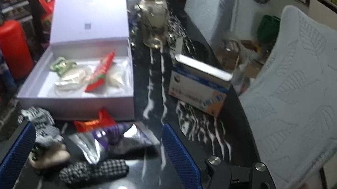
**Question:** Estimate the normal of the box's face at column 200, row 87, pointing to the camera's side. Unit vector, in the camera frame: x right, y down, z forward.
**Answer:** x=-0.50, y=0.51, z=-0.71

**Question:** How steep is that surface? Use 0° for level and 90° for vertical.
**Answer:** 87 deg

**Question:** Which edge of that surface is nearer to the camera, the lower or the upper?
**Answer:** Upper

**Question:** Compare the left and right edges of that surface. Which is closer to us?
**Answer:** Right

